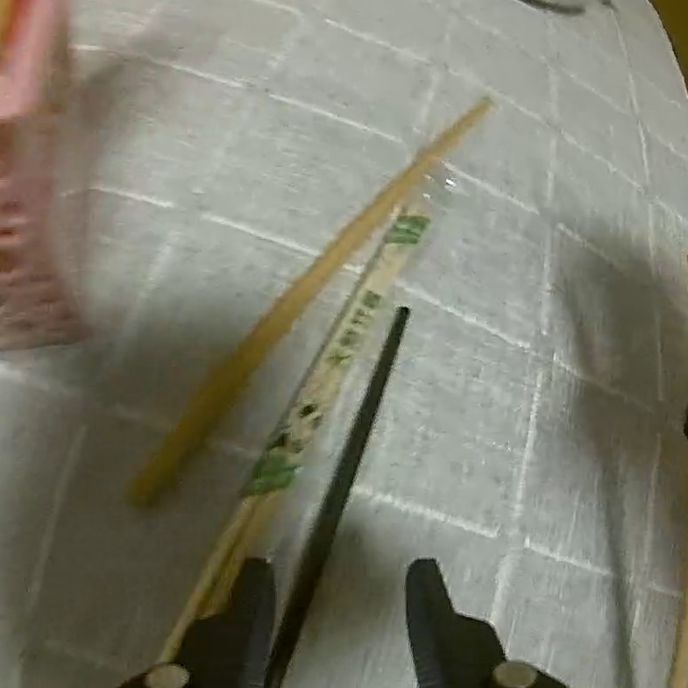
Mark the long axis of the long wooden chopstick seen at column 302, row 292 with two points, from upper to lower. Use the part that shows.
column 488, row 99 and column 131, row 502
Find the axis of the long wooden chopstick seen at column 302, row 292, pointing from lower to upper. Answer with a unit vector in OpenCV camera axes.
(0.54, -0.70, 0.47)
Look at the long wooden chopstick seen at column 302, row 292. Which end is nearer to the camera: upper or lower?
lower
